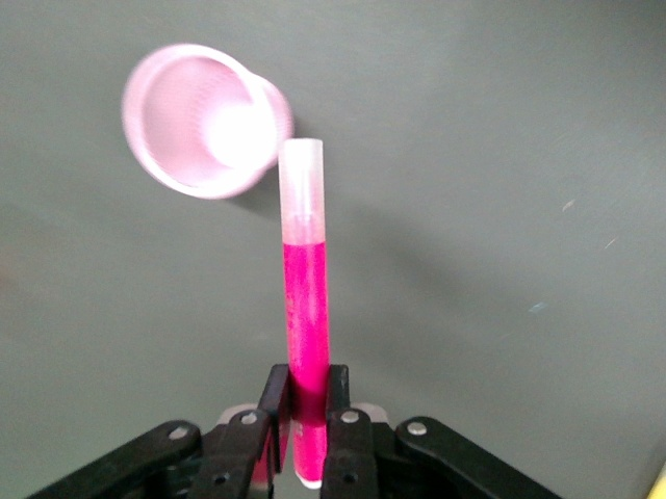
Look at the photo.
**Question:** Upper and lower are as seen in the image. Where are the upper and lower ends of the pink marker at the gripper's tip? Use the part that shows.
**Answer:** (298, 138) and (314, 488)

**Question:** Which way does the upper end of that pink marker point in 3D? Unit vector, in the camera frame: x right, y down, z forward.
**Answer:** x=-0.04, y=-1.00, z=-0.06

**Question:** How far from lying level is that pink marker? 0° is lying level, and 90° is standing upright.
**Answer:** 15 deg

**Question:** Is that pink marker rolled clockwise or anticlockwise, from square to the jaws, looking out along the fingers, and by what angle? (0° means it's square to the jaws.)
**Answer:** anticlockwise by 1 deg

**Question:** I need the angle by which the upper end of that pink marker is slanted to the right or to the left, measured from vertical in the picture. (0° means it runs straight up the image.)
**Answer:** to the left by 3 deg

